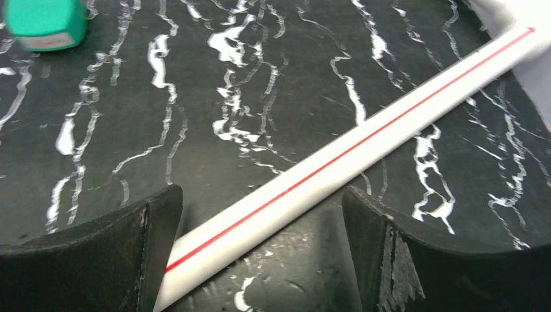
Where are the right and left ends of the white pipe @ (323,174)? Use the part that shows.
(536,31) and (144,293)
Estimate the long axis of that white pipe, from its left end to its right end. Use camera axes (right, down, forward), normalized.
[0.82, -0.50, 0.27]
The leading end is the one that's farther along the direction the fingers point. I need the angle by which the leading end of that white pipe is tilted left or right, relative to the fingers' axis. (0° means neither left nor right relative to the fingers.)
right by 56°
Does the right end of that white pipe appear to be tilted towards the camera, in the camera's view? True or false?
false
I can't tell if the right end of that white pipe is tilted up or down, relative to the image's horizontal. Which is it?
up
